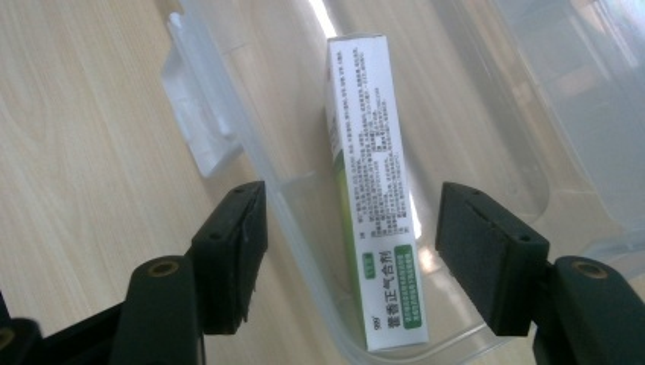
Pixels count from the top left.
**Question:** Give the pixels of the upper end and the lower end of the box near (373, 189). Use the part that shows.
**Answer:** (351, 35) and (396, 348)

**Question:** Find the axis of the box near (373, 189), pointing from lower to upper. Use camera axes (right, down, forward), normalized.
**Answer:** (-0.13, -0.99, 0.07)

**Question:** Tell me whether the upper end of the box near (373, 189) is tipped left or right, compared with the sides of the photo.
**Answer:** Left.

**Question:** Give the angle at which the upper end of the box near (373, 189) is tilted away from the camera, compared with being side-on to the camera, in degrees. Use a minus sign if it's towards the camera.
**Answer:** 2

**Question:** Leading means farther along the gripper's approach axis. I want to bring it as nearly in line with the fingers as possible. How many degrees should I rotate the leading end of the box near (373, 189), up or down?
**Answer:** Turn it down by 68 degrees.

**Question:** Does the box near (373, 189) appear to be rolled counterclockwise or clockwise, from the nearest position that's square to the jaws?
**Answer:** Counterclockwise.

